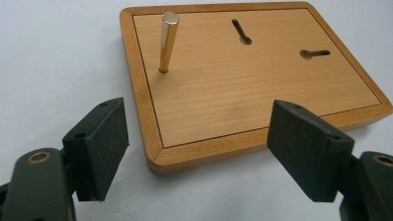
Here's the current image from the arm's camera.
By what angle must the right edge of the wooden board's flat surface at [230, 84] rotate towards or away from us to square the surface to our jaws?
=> turn it towards us by 9 degrees
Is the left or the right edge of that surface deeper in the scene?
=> right
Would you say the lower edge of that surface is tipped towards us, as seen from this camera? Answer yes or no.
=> yes
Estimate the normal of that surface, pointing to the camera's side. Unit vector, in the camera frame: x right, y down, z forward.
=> (0.20, -0.49, -0.85)
